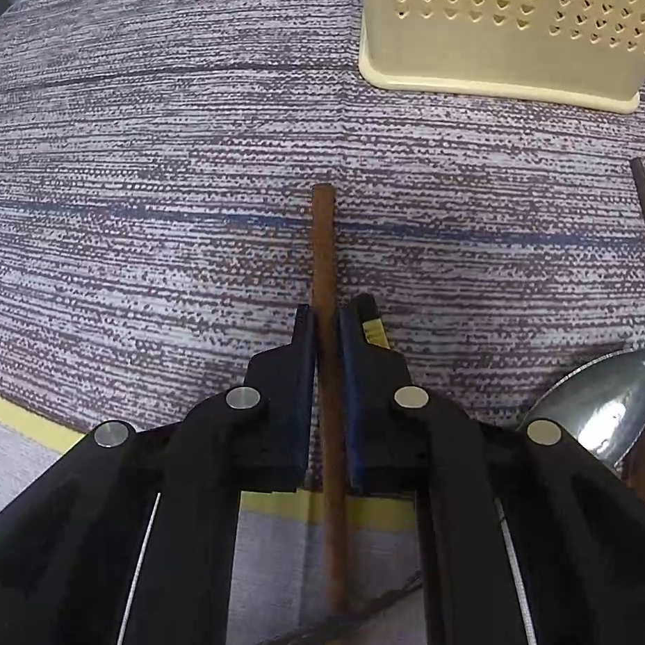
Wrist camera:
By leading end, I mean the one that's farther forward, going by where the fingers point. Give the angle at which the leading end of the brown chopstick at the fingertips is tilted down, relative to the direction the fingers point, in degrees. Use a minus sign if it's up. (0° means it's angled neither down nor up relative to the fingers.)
-48
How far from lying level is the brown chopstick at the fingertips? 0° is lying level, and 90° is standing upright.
1 deg.
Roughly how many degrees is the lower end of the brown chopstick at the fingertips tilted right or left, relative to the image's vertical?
Right by 3 deg.
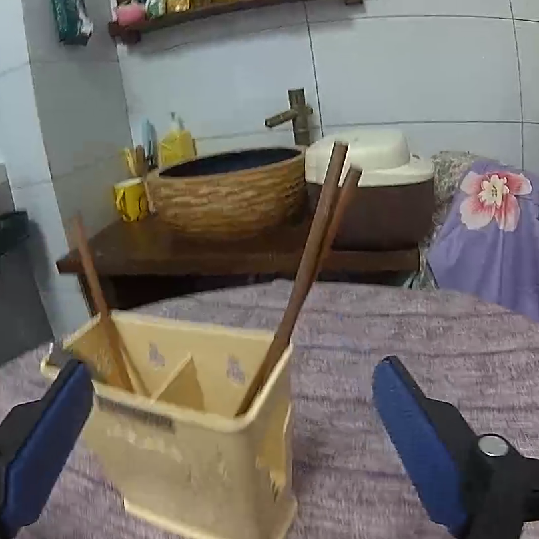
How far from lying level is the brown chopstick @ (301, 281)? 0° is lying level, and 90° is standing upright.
62 deg.
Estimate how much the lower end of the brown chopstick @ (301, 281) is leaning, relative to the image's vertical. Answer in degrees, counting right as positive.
-20
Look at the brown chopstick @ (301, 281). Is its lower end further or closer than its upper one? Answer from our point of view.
Further.
